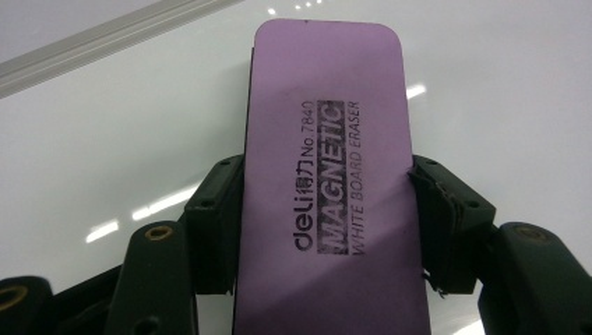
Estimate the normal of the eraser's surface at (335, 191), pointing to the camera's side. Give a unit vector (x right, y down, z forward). (0.03, -0.30, -0.95)
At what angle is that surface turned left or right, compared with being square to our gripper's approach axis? 2° right
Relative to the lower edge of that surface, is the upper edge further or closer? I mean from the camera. Further
